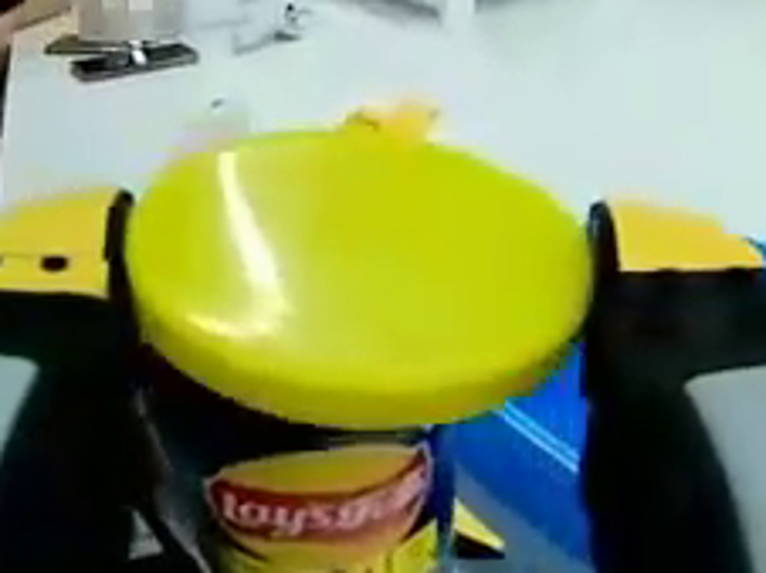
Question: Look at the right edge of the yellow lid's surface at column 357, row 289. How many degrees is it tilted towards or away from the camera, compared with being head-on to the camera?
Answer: away from the camera by 6 degrees

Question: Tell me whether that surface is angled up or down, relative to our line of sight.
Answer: up

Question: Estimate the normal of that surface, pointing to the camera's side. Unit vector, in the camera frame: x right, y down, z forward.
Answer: x=0.09, y=-0.71, z=-0.70

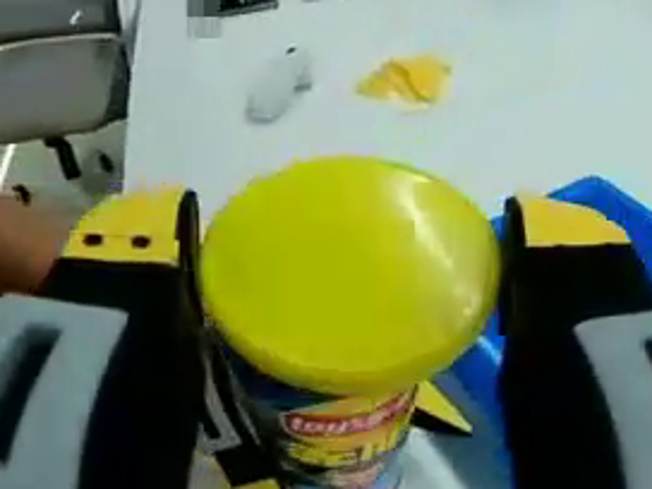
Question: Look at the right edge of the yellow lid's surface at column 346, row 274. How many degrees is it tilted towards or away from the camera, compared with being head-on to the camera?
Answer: towards the camera by 1 degree

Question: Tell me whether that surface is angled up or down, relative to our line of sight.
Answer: up

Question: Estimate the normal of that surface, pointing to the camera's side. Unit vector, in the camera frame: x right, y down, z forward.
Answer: x=-0.05, y=-0.45, z=-0.89

